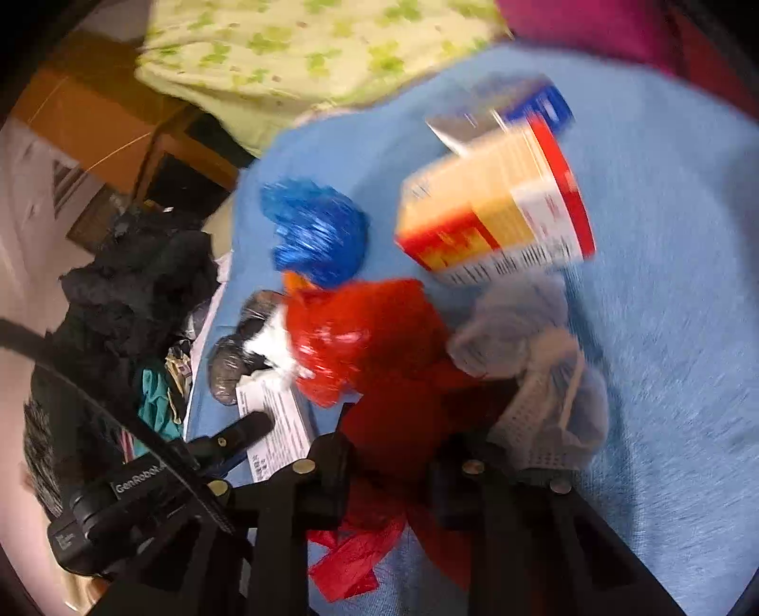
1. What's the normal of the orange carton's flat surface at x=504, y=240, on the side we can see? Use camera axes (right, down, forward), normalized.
(-0.17, 0.88, -0.44)
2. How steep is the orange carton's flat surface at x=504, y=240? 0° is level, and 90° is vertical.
89 degrees.
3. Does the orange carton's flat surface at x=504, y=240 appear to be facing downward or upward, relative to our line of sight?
Downward.
